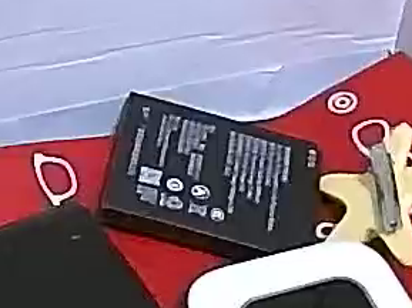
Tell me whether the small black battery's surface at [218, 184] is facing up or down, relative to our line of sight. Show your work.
Normal (right, down, forward): [0.23, -0.65, -0.72]
Result: up

